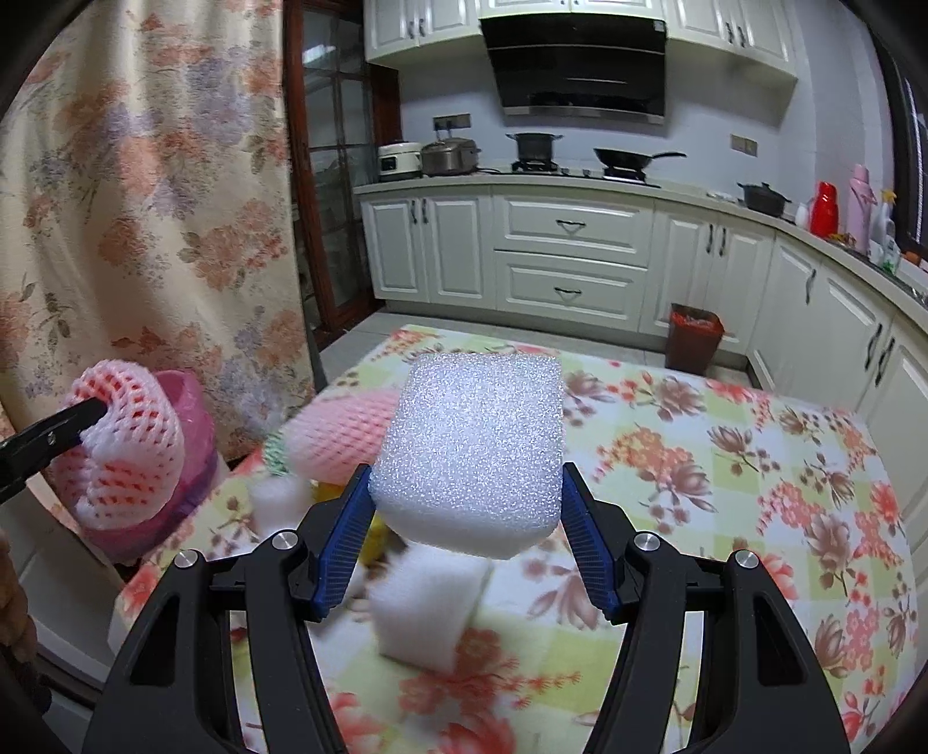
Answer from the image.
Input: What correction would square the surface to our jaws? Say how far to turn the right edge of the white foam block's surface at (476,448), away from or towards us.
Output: turn it 4 degrees away from us
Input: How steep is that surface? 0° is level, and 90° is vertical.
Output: 18 degrees
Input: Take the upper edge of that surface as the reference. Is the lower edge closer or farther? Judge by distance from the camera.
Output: closer
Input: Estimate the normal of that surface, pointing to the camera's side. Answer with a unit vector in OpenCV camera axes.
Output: x=-0.06, y=-0.61, z=-0.79
